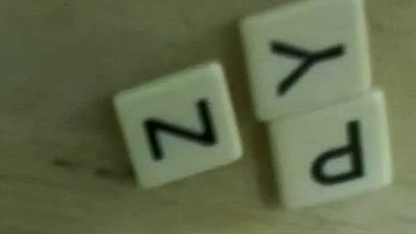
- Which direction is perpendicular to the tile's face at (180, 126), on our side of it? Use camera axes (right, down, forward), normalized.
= (0.23, 0.32, -0.92)
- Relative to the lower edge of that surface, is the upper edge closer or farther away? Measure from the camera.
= closer
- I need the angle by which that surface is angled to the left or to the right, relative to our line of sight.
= 12° right
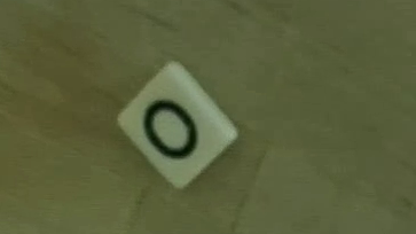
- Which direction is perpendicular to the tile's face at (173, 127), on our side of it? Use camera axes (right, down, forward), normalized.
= (-0.44, 0.17, -0.88)
